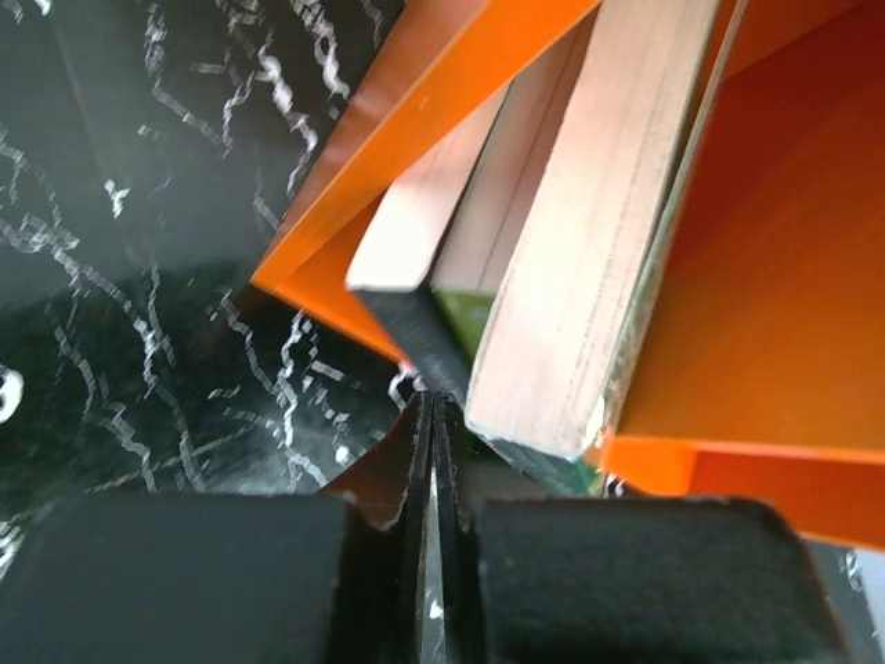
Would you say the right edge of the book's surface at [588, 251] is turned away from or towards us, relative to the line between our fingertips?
Towards
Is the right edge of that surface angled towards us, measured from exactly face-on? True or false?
True
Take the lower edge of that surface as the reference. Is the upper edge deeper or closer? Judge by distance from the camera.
Deeper
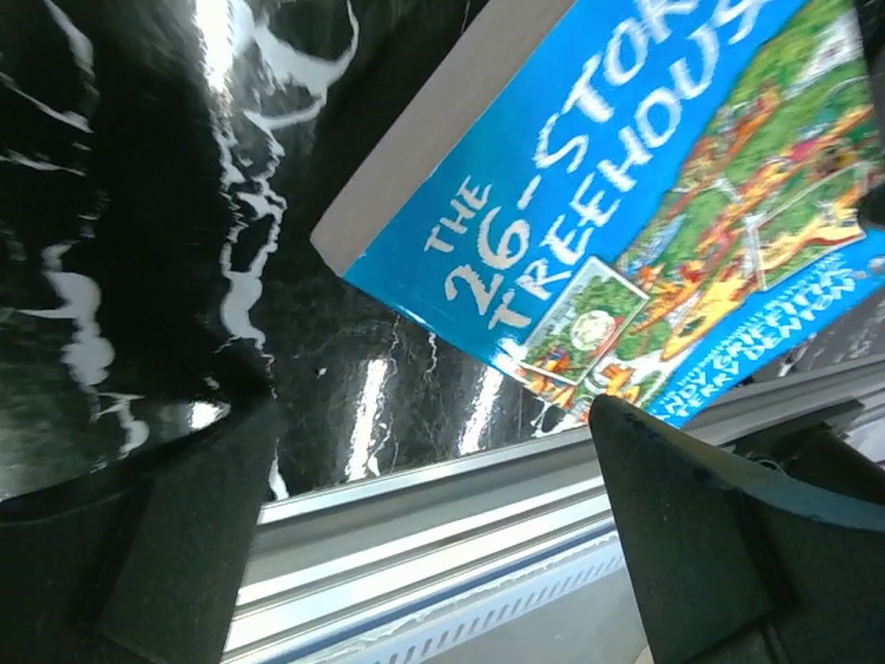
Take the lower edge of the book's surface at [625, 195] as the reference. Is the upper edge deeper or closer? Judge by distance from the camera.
Closer
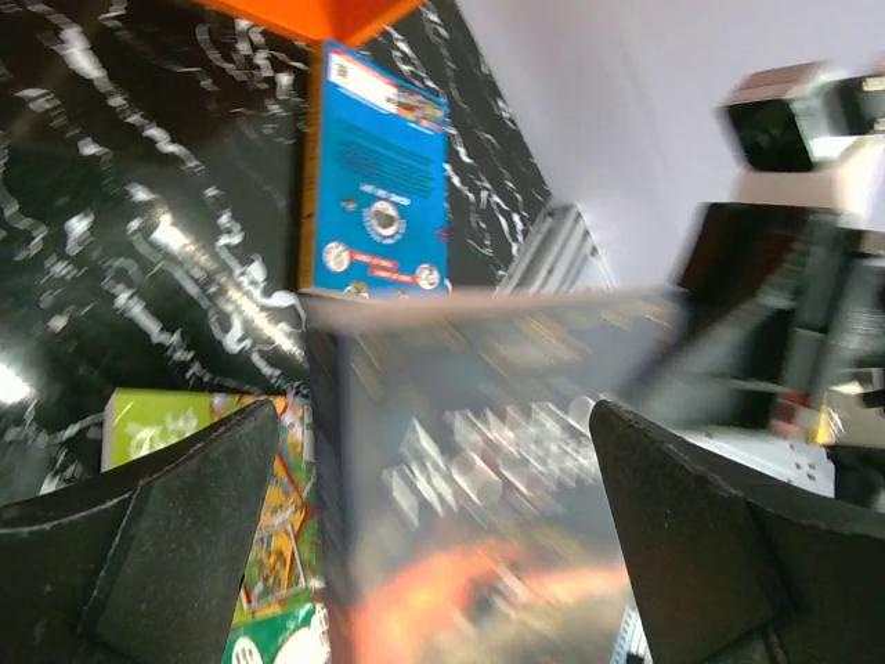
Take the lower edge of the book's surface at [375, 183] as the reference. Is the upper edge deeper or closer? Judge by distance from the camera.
Deeper
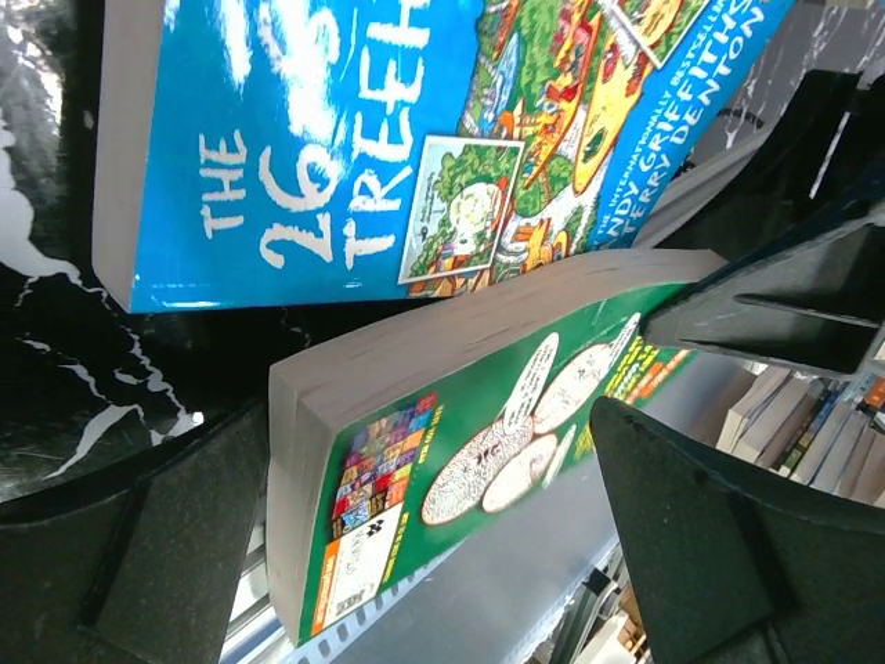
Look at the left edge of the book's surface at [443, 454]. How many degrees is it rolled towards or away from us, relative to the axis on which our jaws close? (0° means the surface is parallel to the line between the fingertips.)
39° towards
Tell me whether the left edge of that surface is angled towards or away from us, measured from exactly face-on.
Towards
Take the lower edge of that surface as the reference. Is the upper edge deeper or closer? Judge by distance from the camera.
Closer
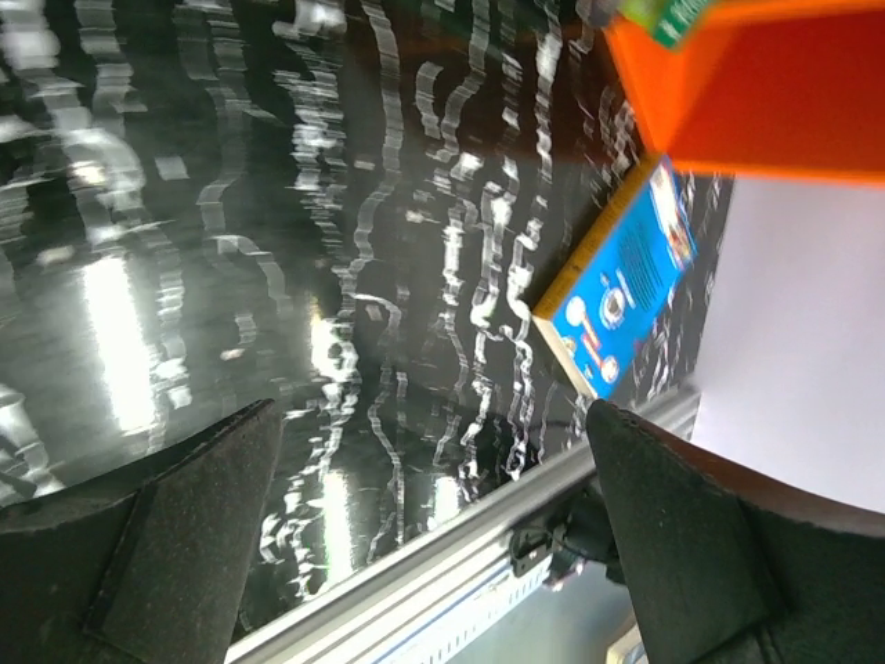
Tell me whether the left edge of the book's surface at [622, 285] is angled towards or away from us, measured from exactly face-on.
Towards
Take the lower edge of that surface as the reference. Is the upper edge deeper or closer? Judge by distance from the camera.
Closer
